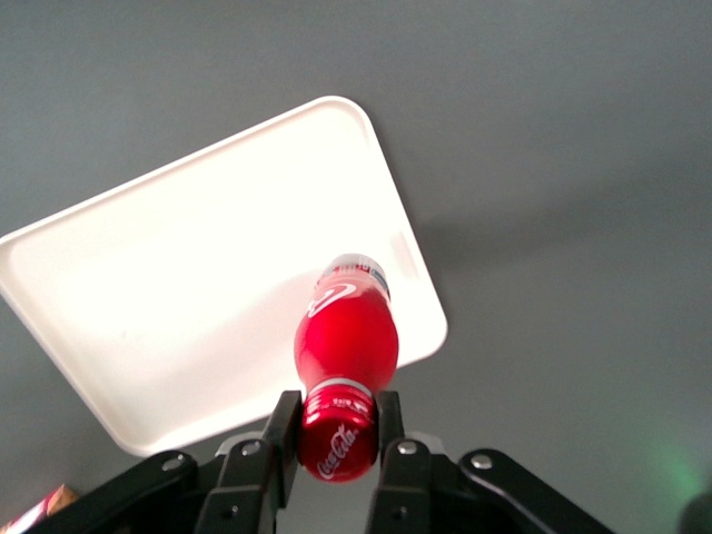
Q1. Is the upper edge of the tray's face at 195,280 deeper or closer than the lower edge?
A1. closer

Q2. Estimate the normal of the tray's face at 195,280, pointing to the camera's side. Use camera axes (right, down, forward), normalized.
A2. (0.02, 0.30, -0.95)

